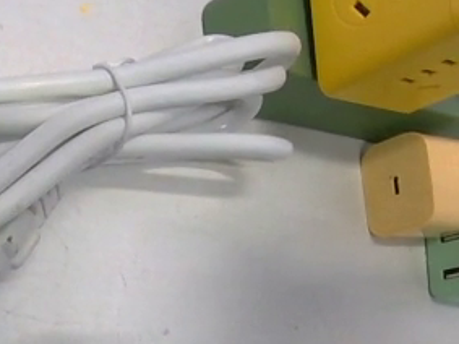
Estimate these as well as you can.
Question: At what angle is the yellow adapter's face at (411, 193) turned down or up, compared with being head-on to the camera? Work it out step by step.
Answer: Normal (right, down, forward): (-0.60, -0.06, -0.80)
Result: 3° up

